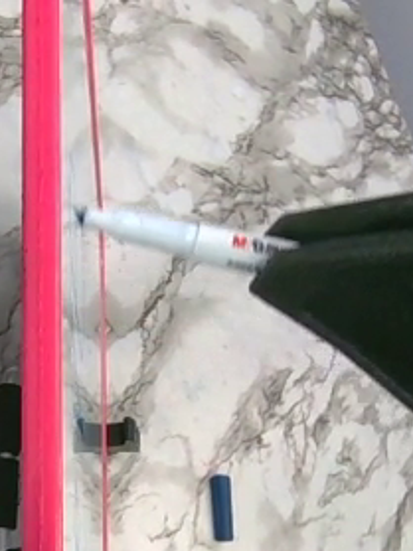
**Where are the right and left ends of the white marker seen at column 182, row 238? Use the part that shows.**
column 291, row 262 and column 75, row 215

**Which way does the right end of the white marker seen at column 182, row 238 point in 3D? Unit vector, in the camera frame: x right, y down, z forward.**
x=0.97, y=0.23, z=0.03

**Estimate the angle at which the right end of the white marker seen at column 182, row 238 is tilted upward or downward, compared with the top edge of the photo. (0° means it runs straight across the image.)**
12 deg downward.

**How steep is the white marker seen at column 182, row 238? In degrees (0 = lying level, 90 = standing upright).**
39 deg.

